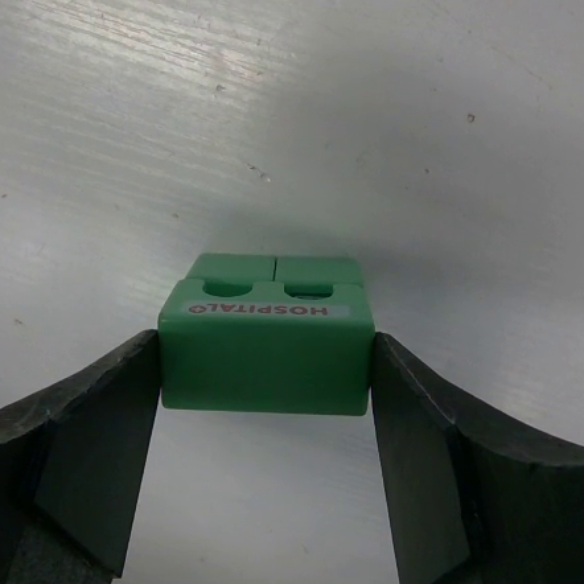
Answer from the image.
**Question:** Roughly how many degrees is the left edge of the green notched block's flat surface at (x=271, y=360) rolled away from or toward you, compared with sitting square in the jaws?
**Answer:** 1 degree away

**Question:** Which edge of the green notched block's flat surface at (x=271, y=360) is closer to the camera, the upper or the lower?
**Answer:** upper

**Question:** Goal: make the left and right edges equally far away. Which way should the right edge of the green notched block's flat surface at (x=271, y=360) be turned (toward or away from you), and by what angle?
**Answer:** turn it 3 degrees away from me

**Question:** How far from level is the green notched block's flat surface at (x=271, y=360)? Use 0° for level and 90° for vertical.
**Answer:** 0 degrees

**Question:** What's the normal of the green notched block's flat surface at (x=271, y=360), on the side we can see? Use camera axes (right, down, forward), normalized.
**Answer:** (-0.01, 0.35, -0.94)

